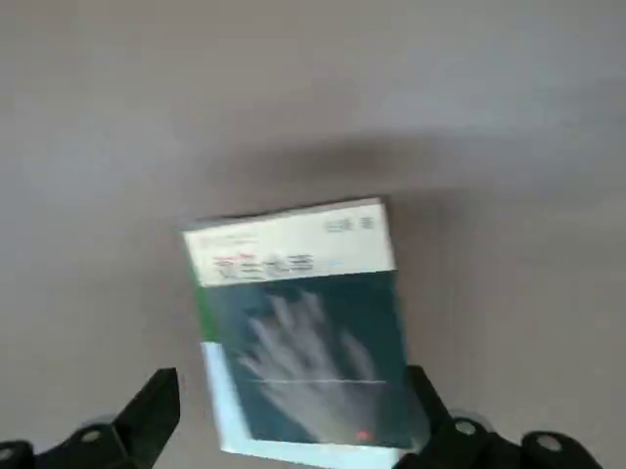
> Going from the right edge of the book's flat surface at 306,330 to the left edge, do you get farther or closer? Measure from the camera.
farther
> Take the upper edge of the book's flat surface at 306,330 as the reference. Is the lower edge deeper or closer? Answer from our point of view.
deeper
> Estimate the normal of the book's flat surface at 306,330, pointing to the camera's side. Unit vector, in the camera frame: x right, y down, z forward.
[-0.30, 0.29, -0.91]
